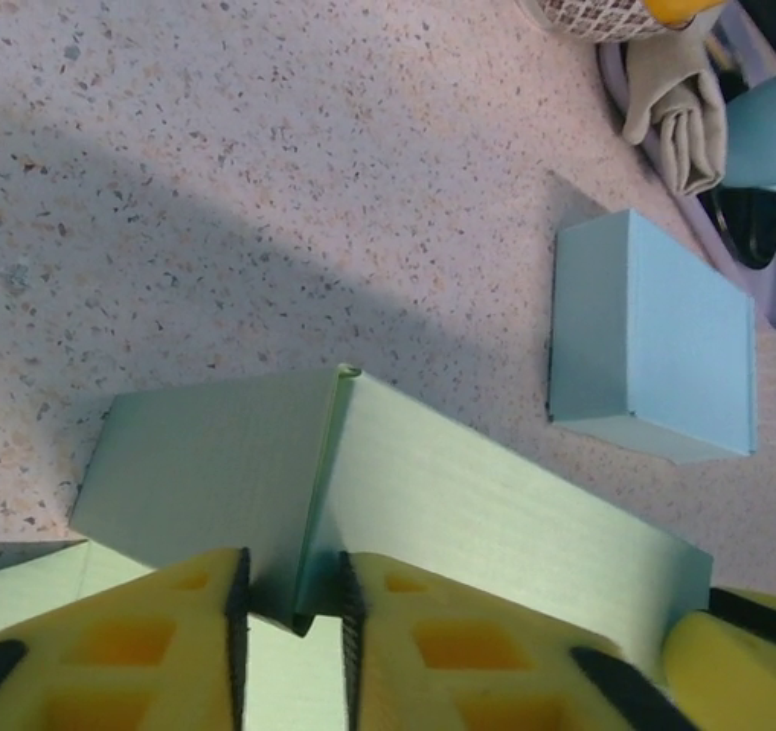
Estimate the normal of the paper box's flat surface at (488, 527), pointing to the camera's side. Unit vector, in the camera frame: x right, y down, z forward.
[0.71, -0.01, -0.71]
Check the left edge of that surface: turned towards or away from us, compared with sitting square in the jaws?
Towards
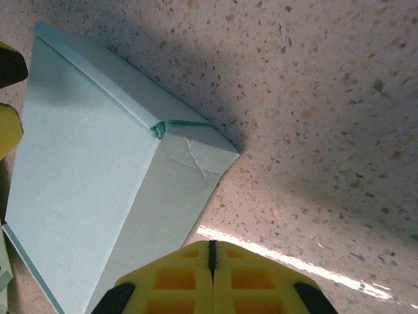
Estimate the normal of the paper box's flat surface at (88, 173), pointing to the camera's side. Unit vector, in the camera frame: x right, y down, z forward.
[-0.53, 0.12, -0.84]
